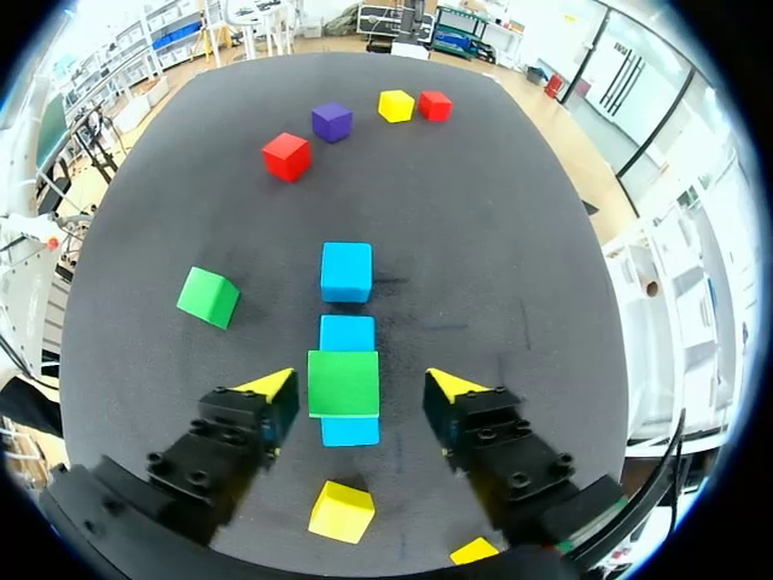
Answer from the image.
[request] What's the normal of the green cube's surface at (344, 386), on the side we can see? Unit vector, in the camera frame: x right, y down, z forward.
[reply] [0.14, -0.32, -0.94]
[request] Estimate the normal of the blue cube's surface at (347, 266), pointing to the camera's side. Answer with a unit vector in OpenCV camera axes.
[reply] [0.14, -0.31, -0.94]
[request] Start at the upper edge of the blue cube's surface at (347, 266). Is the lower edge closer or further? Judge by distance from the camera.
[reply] Closer.
